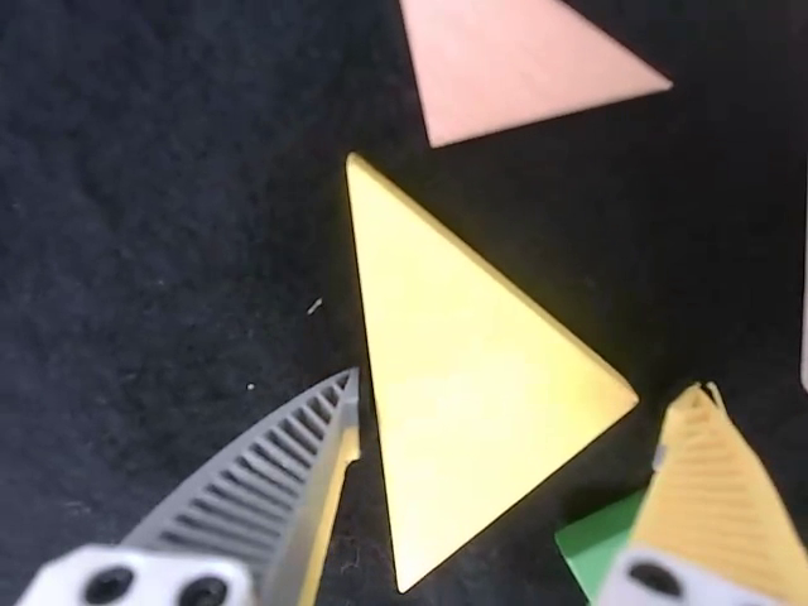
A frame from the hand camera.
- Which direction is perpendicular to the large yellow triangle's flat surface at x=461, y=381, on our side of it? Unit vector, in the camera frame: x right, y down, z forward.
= [-0.01, 0.43, -0.90]
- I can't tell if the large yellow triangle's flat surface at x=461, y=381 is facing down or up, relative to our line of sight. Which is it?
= Down.
